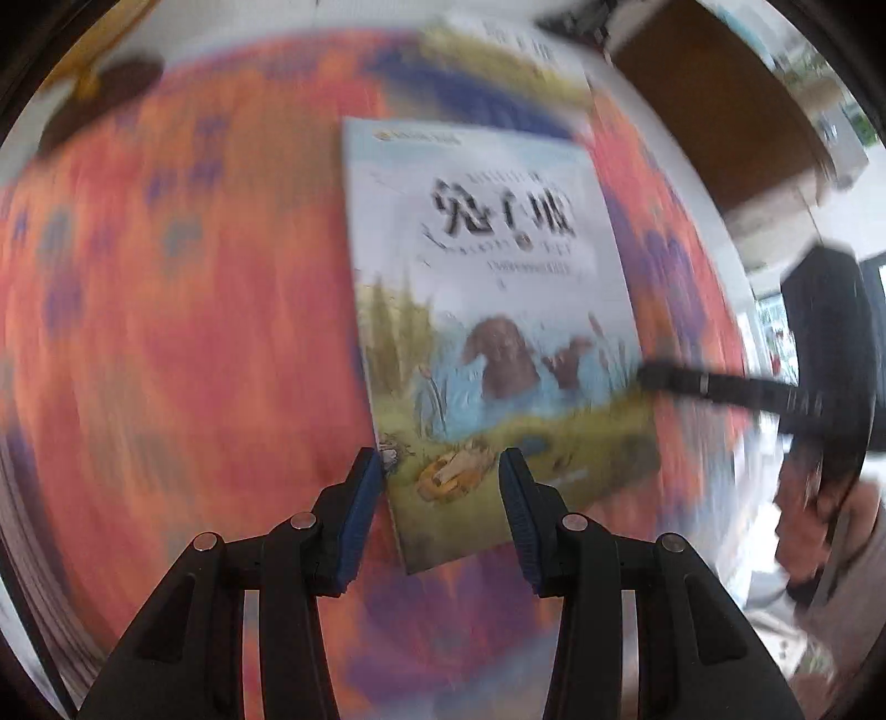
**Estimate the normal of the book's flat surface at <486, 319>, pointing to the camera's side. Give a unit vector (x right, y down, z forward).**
[0.34, -0.19, -0.92]

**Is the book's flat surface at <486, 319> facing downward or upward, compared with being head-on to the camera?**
upward

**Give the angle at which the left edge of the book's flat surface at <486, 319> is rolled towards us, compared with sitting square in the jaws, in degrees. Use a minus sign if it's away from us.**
18

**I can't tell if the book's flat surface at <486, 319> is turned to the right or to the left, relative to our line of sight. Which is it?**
to the right

